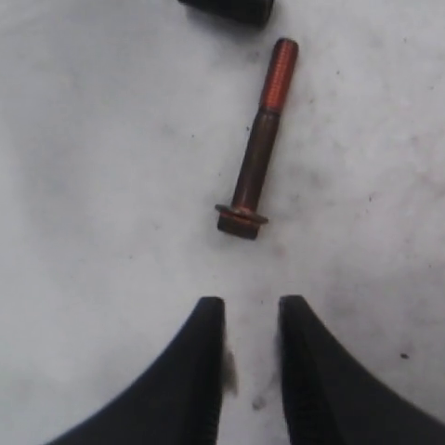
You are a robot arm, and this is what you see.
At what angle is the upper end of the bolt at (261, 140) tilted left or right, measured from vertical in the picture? Right by 16°
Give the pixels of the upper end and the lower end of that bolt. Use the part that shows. (290, 39) and (234, 235)
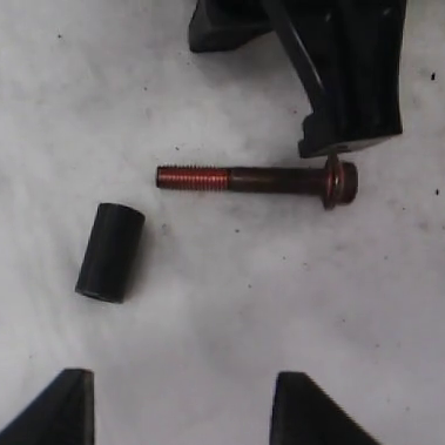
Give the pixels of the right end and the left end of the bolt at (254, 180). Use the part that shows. (357, 185) and (156, 176)
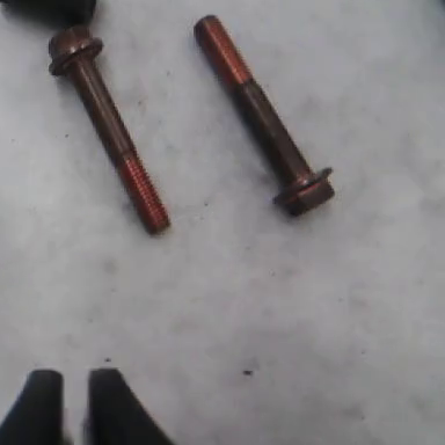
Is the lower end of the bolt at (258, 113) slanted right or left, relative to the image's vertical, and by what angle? Right by 31°
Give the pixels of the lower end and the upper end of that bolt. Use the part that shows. (314, 207) and (202, 18)
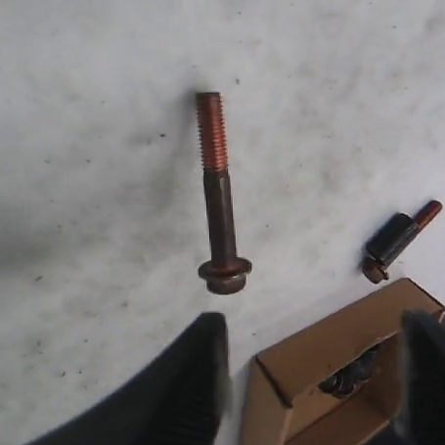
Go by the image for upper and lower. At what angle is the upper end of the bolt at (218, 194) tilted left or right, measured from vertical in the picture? Left by 5°
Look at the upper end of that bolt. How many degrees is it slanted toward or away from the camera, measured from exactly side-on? Toward by 7°
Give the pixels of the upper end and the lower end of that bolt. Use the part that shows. (209, 93) and (227, 294)
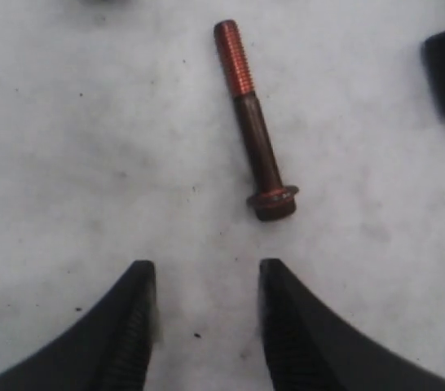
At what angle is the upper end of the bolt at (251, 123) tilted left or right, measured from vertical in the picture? Left by 16°
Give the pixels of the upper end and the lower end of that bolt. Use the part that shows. (222, 21) and (279, 219)
